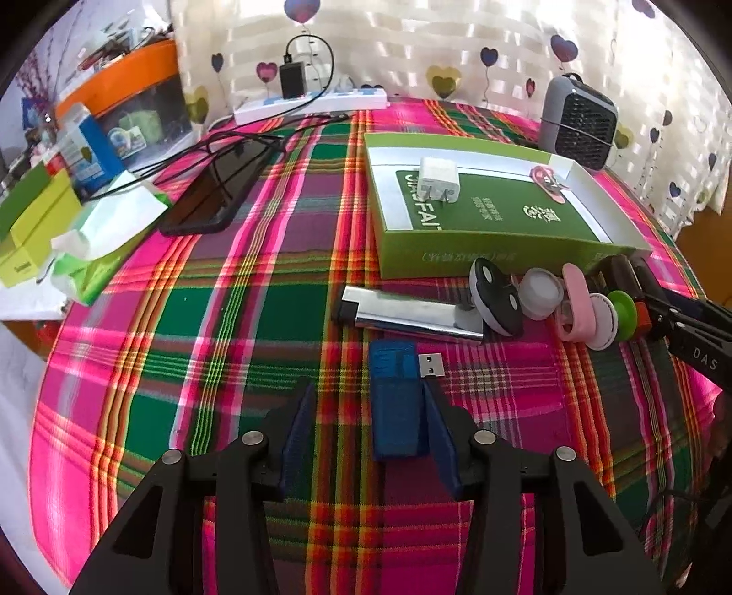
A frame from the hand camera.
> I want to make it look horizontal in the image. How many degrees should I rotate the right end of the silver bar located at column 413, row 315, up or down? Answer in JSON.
{"turn": "up", "degrees": 11}
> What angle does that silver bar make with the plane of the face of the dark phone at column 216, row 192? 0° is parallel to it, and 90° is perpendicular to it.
2 degrees.
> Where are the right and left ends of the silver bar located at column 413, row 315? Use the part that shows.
column 485, row 330 and column 341, row 301
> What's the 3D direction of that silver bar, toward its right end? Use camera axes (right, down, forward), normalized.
x=0.98, y=0.19, z=-0.08
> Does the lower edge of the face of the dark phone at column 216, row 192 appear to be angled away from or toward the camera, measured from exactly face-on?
Toward.
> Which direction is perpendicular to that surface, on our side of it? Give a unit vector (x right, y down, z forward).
x=0.00, y=-0.58, z=-0.82
